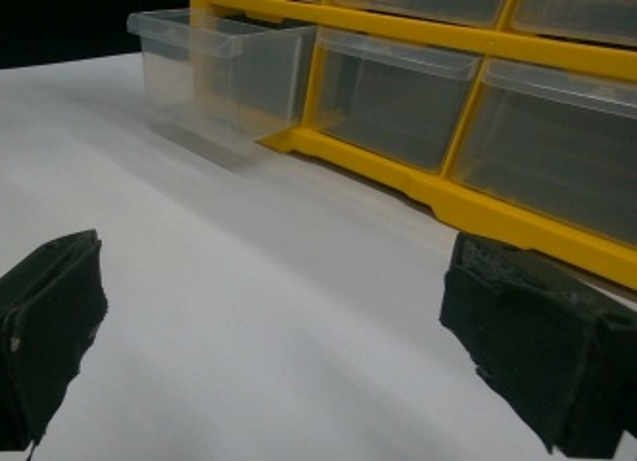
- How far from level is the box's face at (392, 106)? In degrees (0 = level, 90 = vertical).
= 88°
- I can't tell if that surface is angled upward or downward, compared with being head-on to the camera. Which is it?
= down
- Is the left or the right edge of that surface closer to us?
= right
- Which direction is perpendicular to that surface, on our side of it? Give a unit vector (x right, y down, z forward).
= (-0.58, 0.39, -0.71)
